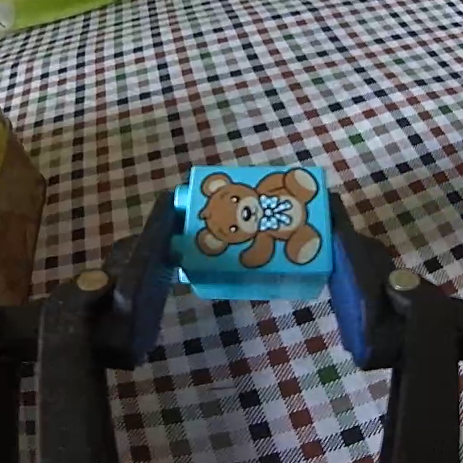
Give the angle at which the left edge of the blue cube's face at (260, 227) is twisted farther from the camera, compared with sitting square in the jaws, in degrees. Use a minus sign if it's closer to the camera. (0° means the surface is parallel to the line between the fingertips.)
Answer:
3
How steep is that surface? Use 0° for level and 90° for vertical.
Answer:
7 degrees
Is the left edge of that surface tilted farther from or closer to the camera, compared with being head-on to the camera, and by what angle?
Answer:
1 degree farther from the camera
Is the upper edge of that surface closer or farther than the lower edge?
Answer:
farther
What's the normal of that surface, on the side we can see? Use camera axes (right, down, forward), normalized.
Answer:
x=-0.08, y=-0.38, z=-0.92
